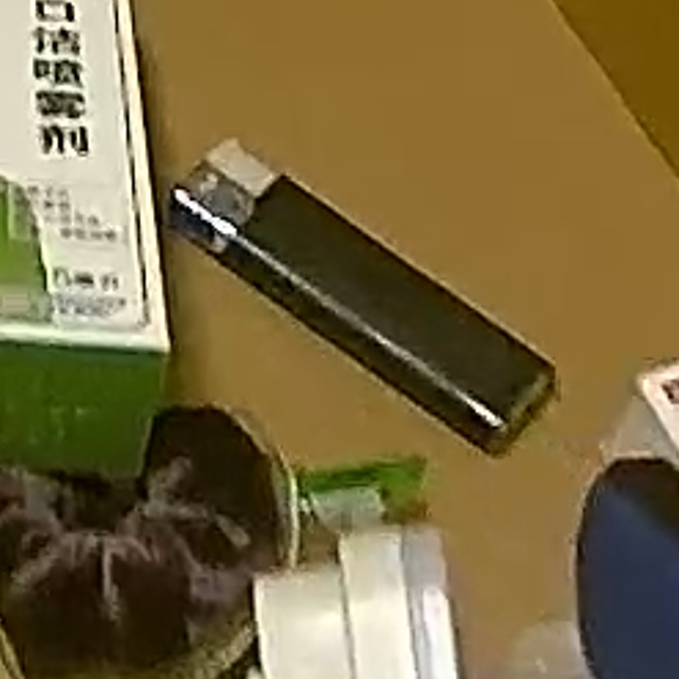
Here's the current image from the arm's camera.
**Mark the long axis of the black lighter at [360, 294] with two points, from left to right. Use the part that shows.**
[188, 168] and [532, 419]

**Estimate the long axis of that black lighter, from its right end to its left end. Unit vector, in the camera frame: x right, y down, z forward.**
(-0.79, -0.59, 0.17)

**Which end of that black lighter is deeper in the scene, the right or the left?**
Left

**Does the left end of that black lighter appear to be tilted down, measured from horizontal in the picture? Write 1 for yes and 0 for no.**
0

